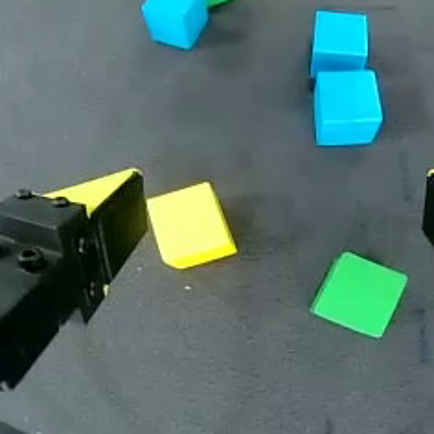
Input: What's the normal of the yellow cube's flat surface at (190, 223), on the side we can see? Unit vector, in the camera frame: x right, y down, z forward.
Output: x=-0.14, y=-0.23, z=-0.96
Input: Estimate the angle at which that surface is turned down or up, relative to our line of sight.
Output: Up by 13 degrees
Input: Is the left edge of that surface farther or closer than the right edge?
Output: Farther
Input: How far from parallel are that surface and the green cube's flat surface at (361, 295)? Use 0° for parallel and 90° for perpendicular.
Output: 1 degree
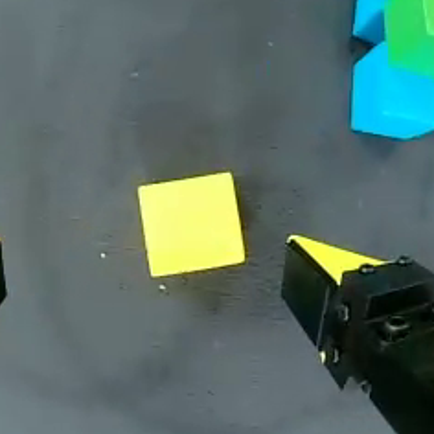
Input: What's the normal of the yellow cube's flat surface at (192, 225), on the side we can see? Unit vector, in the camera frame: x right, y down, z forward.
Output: x=0.10, y=0.03, z=-0.99
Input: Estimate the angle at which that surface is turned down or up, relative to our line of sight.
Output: Down by 3 degrees
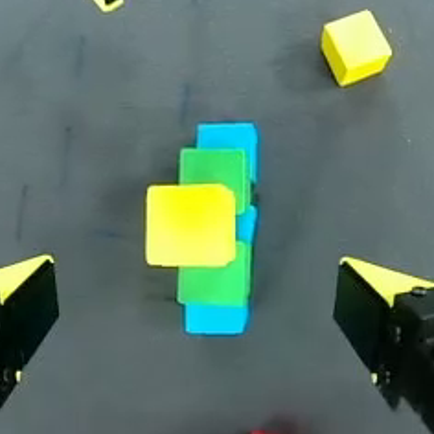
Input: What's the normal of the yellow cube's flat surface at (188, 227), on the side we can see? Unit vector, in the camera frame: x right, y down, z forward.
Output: x=-0.16, y=-0.02, z=-0.99
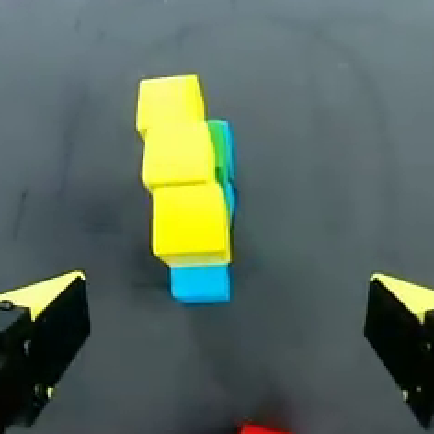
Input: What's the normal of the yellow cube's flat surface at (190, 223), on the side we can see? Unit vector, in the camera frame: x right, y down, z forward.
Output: x=-0.10, y=-0.37, z=-0.92
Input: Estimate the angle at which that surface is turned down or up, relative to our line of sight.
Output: Up by 21 degrees
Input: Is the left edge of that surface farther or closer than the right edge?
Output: Farther
